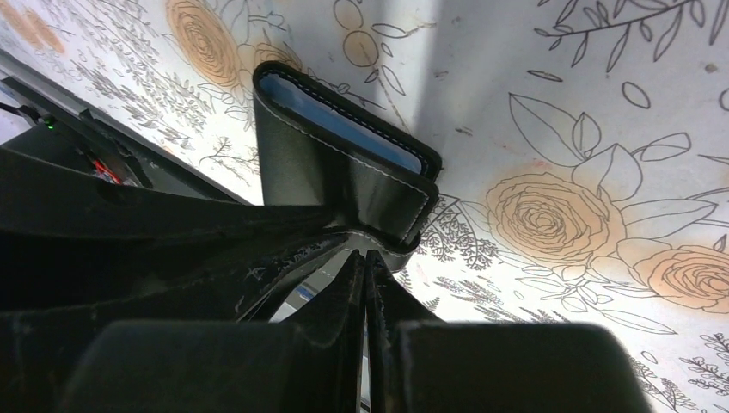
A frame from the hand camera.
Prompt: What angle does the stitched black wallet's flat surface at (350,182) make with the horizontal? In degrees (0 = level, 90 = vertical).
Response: 8°.

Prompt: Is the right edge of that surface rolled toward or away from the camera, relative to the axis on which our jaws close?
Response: Toward the camera.

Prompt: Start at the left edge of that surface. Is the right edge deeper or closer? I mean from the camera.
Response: Closer.

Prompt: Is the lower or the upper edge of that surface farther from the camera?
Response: The lower edge.

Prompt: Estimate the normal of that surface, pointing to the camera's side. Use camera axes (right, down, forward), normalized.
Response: x=-0.45, y=0.65, z=-0.61

